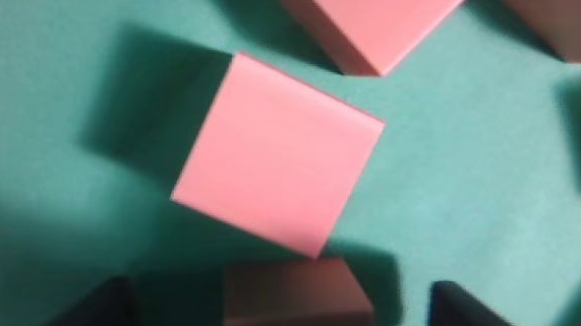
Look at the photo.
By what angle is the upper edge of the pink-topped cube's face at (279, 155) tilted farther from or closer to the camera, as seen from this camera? 10° closer
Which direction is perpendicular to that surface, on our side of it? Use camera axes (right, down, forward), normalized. (0.11, 0.19, -0.97)
